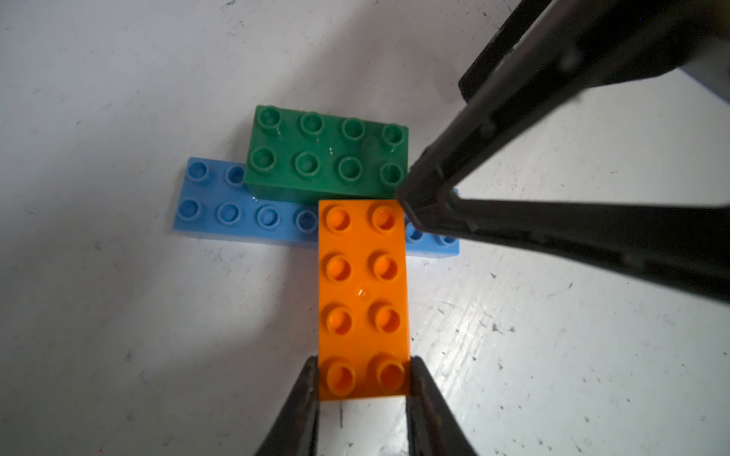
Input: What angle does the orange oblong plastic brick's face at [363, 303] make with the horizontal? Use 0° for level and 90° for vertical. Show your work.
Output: Normal (right, down, forward): [0.09, -0.22, -0.97]
Up: [0.13, -0.21, -0.97]
Result: 3 deg.
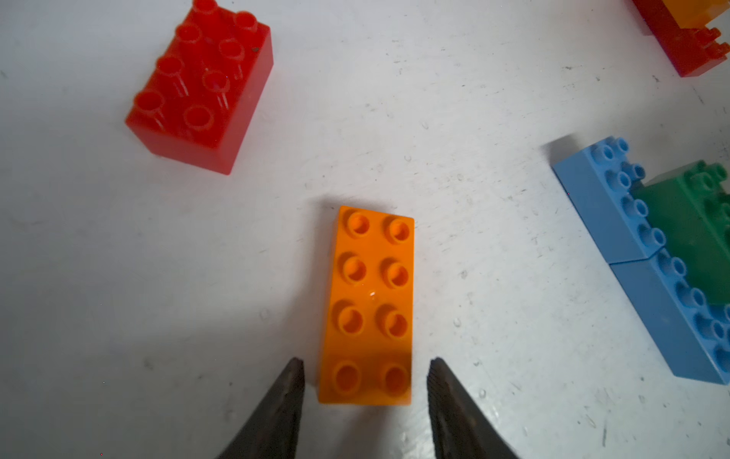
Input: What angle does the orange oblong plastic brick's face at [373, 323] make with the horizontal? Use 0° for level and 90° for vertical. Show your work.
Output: Normal (right, down, forward): [0.18, -0.29, -0.94]
Up: [0.25, -0.27, -0.93]
Result: 4 deg.
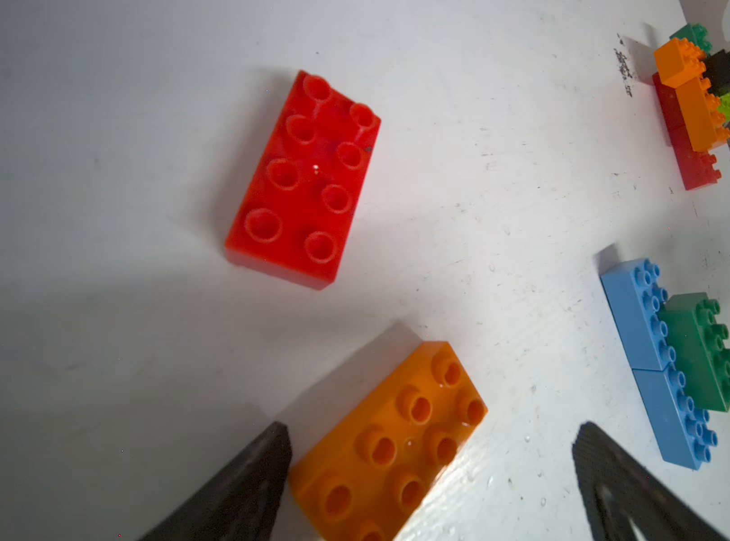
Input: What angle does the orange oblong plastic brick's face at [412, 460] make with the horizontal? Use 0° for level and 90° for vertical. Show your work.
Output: Normal (right, down, forward): [0.30, -0.23, -0.92]
Up: [0.33, -0.18, -0.93]
Result: 3 deg.
